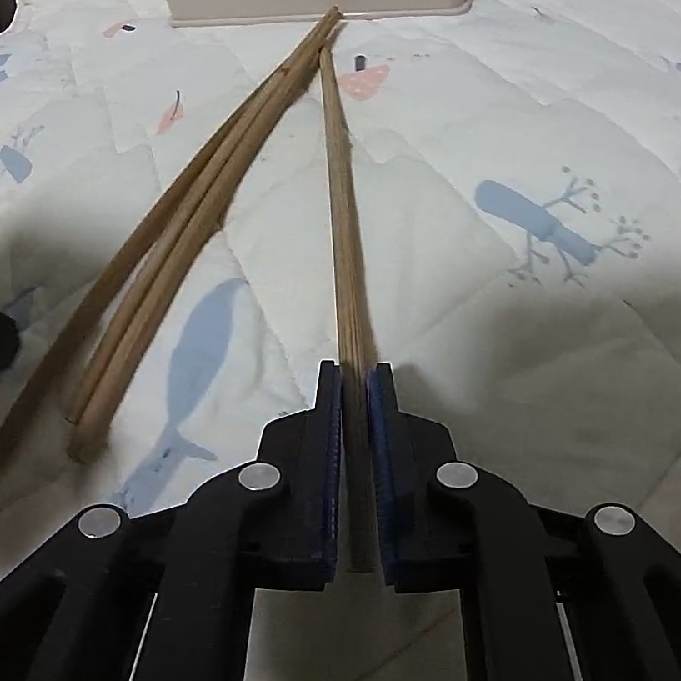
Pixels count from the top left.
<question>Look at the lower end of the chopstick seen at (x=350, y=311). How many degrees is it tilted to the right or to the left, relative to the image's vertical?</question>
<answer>Right by 4°.</answer>
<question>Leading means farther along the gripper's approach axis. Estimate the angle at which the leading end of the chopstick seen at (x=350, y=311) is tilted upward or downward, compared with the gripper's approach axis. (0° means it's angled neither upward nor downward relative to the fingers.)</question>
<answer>Up by 35°.</answer>
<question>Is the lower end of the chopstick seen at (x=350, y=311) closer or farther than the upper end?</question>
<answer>Closer.</answer>
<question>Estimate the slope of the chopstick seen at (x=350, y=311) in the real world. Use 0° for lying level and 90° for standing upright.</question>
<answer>1°.</answer>
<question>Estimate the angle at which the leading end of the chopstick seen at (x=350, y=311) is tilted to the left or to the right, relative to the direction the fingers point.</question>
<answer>Left by 4°.</answer>
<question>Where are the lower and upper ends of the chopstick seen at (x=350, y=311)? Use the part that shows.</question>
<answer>(x=368, y=572) and (x=332, y=48)</answer>
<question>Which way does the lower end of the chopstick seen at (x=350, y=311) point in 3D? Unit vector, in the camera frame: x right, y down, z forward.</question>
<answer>(0.05, 0.87, -0.49)</answer>
